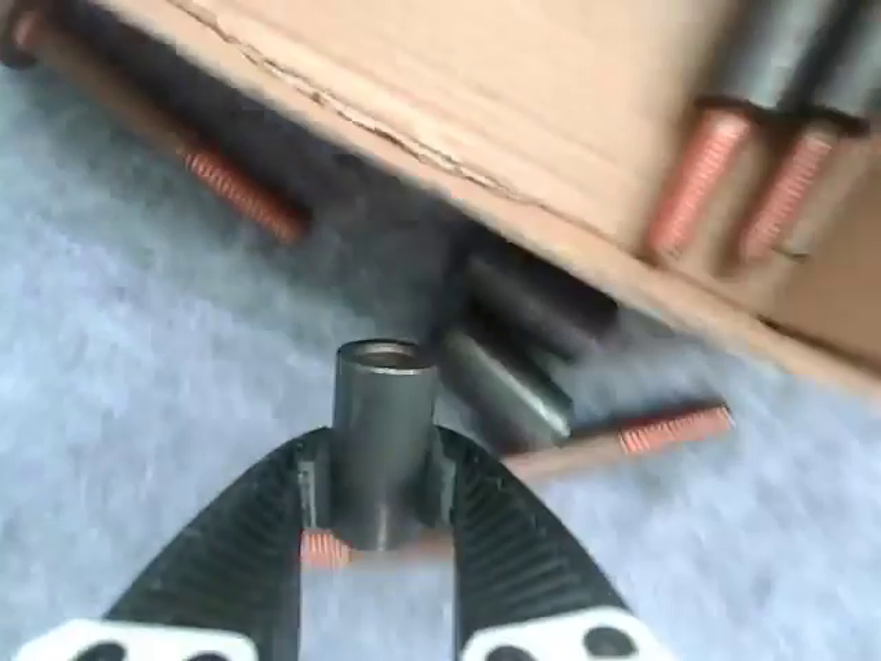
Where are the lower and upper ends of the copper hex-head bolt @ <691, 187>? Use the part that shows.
<653, 261> and <733, 107>
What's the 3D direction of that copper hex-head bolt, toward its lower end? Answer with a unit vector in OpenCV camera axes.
(-0.38, 0.89, 0.26)
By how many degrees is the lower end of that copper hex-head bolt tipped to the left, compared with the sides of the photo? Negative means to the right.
27
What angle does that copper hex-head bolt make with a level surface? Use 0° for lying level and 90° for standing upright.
4 deg
